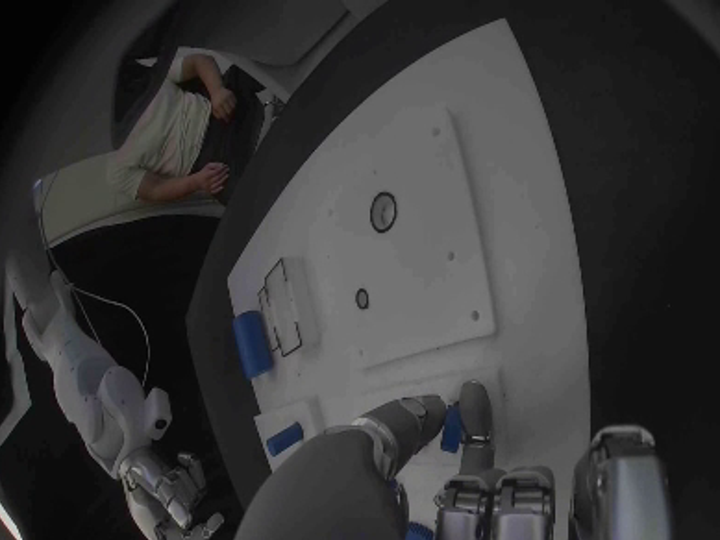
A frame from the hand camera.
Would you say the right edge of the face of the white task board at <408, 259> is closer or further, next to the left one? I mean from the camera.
closer
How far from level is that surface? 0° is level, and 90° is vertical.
0 degrees
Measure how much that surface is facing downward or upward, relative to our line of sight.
up by 4 degrees
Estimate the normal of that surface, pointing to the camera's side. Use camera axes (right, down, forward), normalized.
(-0.69, -0.01, -0.73)
